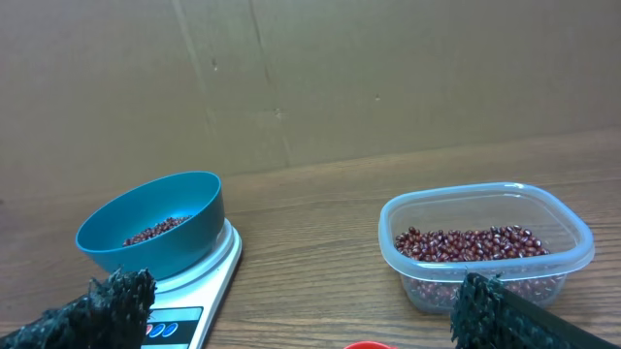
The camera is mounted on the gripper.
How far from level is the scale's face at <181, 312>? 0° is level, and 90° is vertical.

6°.

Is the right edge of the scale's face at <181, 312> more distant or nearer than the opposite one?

Nearer.

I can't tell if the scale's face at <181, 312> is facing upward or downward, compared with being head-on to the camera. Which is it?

Up.

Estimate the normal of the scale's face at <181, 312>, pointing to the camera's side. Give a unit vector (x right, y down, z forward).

(-0.18, -0.84, -0.52)

